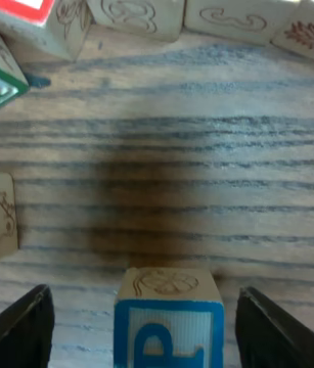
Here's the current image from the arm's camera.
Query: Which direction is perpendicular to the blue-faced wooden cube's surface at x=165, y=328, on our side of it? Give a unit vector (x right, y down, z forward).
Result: [-0.02, 0.01, -1.00]
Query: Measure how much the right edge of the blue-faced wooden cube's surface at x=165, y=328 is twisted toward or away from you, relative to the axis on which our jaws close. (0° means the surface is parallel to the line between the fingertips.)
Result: 3 degrees toward
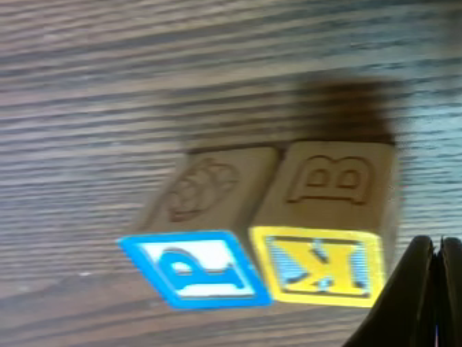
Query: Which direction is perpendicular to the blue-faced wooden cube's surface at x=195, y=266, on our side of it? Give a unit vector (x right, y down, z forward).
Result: [-0.38, 0.65, -0.66]
